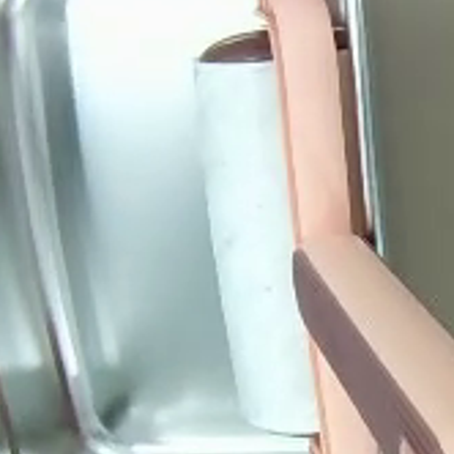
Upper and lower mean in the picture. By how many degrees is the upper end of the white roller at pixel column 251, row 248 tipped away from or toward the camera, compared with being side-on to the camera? Toward by 18°.
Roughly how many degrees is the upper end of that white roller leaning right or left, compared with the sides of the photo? Left by 8°.
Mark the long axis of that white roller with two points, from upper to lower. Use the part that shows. column 230, row 57 and column 281, row 439
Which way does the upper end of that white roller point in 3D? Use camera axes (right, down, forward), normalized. [-0.14, -0.95, -0.27]
